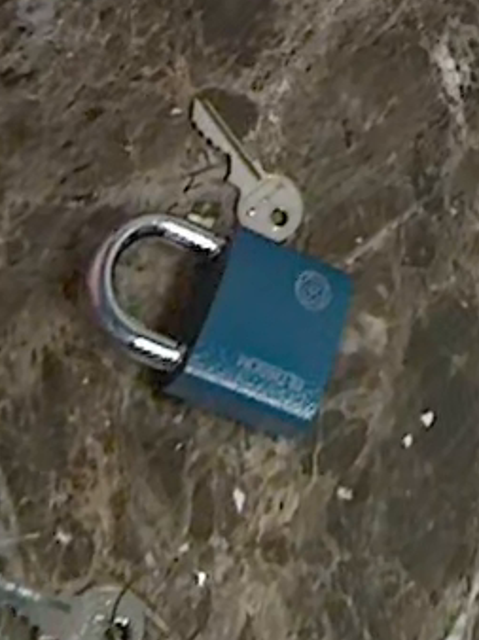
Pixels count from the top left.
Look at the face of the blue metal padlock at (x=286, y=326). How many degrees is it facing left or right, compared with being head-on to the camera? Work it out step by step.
Normal (right, down, forward): [0.45, -0.34, -0.83]
Result: right by 30°
